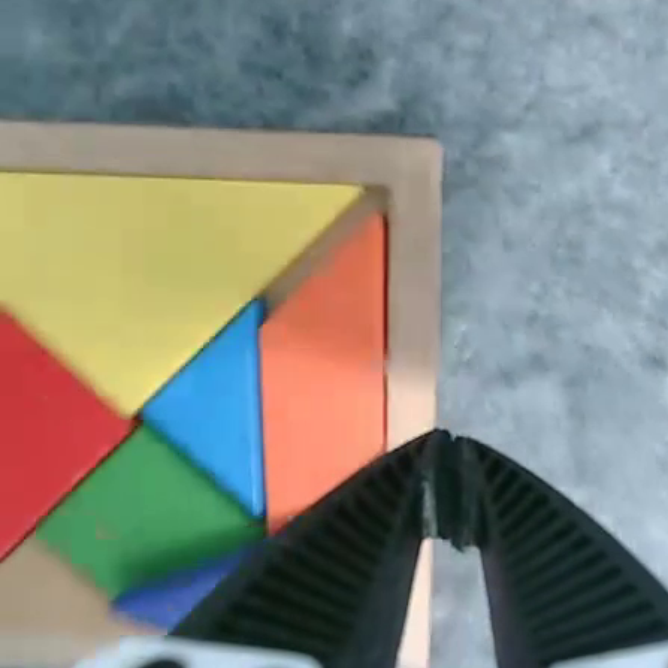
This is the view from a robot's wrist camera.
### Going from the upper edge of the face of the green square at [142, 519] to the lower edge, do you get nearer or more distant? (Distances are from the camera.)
more distant

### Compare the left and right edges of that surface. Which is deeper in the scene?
left

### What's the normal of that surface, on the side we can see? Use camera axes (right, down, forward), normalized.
x=-0.21, y=0.22, z=-0.95

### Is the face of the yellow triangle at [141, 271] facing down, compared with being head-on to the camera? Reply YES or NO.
YES

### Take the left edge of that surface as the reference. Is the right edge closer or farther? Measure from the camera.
closer

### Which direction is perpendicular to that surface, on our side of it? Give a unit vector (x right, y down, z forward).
x=-0.19, y=0.21, z=-0.96

